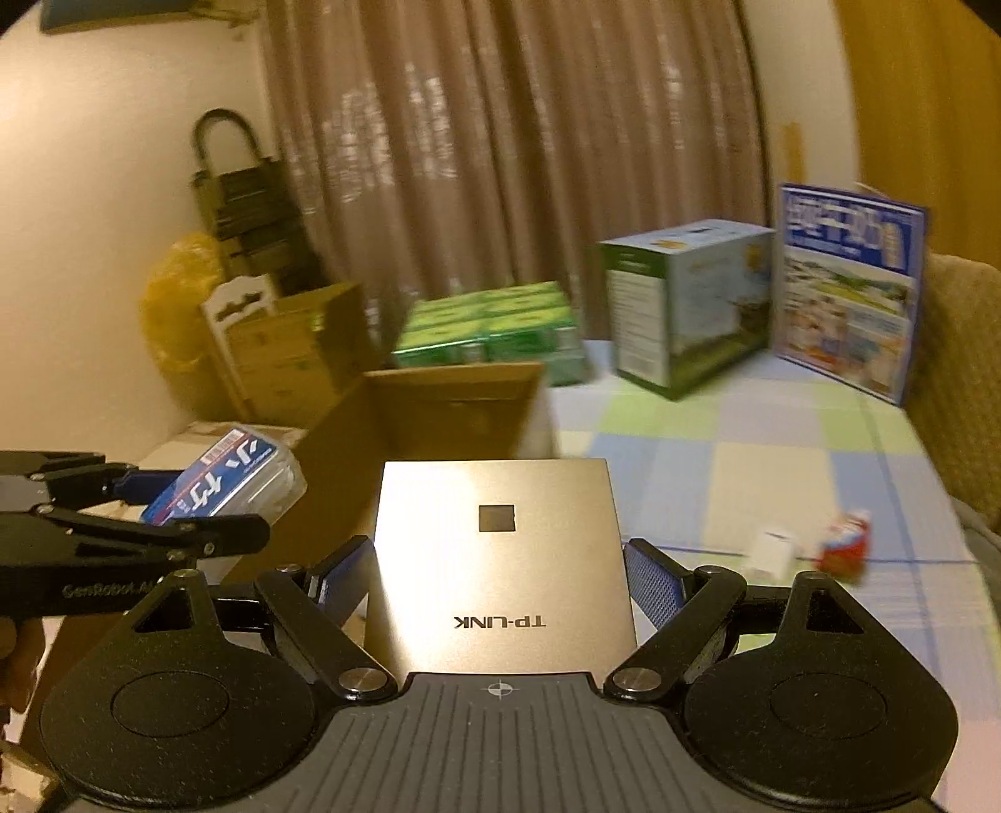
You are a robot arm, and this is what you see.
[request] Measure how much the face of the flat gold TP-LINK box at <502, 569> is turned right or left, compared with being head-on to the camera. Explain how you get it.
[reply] Normal (right, down, forward): (0.01, -0.70, -0.71)
Result: Right by 1°
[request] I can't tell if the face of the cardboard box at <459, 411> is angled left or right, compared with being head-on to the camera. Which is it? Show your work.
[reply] Normal (right, down, forward): (-0.25, 0.51, -0.82)
Result: Left
